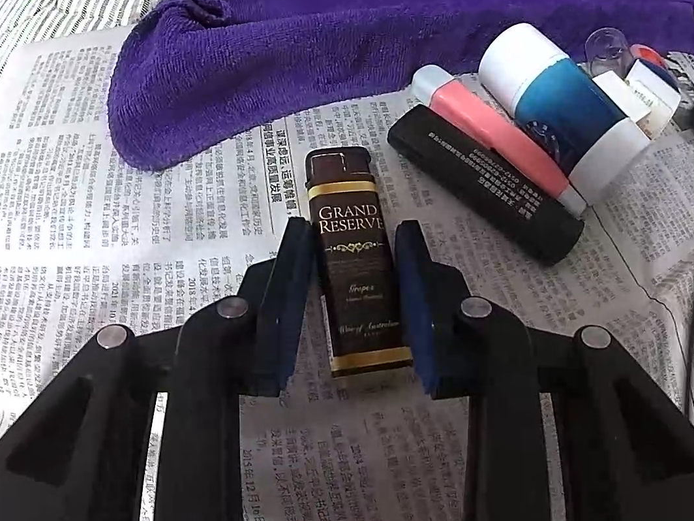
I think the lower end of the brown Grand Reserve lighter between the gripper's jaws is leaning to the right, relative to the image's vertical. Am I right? yes
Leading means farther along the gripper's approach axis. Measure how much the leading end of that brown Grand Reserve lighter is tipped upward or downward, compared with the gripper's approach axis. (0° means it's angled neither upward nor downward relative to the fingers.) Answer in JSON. {"direction": "up", "degrees": 38}
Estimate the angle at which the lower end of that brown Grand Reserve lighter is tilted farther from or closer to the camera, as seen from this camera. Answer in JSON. {"direction": "closer", "degrees": 19}
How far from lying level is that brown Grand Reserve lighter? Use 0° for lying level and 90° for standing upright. 1°
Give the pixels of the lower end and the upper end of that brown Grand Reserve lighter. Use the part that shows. (371, 371) and (338, 146)
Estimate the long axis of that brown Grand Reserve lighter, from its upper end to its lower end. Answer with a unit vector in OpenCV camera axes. x=0.13, y=0.94, z=-0.30
